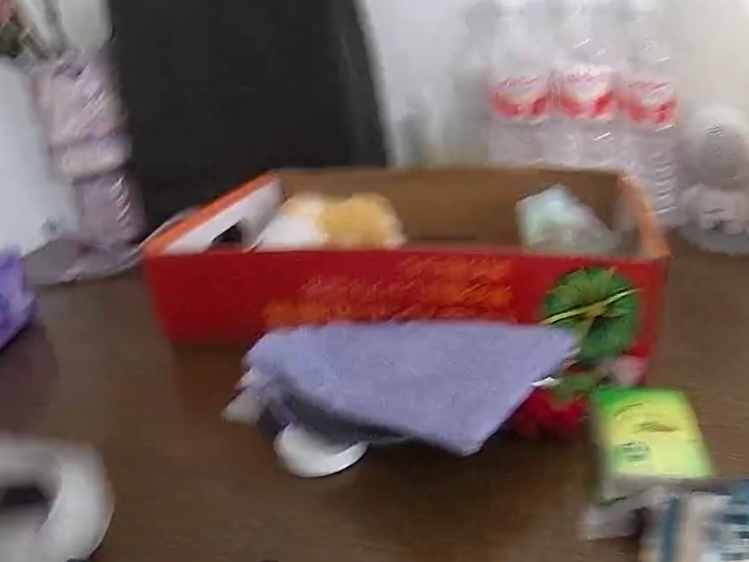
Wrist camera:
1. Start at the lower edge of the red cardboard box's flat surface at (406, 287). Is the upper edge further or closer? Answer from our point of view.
closer
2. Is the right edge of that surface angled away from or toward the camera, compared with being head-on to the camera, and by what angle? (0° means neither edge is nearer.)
toward by 14 degrees
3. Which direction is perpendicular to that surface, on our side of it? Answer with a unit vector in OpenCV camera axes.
(-0.26, 0.40, -0.88)
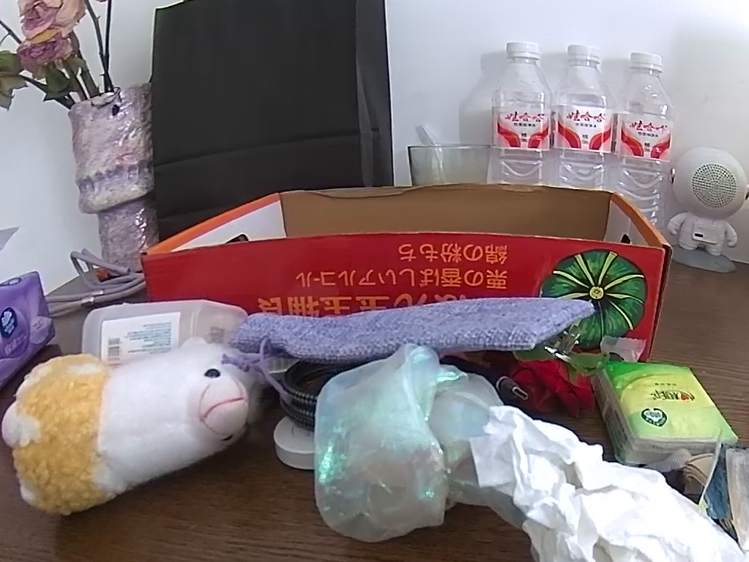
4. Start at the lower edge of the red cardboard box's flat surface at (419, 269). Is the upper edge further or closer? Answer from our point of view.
closer
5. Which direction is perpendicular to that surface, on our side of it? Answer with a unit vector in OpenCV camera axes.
(-0.25, 0.34, -0.91)
